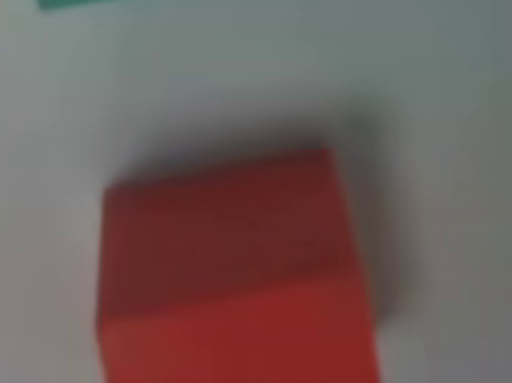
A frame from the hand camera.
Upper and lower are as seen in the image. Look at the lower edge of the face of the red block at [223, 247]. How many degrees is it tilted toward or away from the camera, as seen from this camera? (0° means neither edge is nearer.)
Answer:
Toward the camera by 54°
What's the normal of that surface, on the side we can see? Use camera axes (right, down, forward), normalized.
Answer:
(-0.13, -0.82, -0.56)
